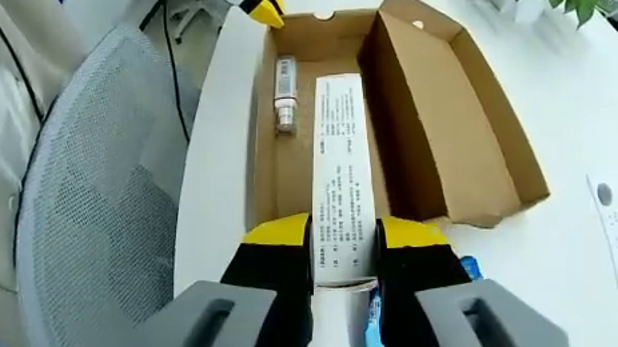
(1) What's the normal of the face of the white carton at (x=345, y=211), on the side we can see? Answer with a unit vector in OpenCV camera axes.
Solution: x=-0.11, y=-0.33, z=-0.94
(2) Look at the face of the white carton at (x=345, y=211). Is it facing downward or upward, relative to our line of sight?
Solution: up
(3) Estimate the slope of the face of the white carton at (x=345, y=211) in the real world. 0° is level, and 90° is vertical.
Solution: 5°
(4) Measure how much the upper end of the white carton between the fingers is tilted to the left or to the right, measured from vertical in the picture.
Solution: 1° right
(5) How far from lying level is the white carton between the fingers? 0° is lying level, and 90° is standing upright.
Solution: 4°
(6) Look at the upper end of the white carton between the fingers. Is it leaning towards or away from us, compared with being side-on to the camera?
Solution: away
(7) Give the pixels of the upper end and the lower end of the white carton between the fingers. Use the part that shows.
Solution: (x=344, y=73) and (x=341, y=288)
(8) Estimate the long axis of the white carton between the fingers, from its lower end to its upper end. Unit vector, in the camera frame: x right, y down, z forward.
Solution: x=0.07, y=-0.94, z=0.34
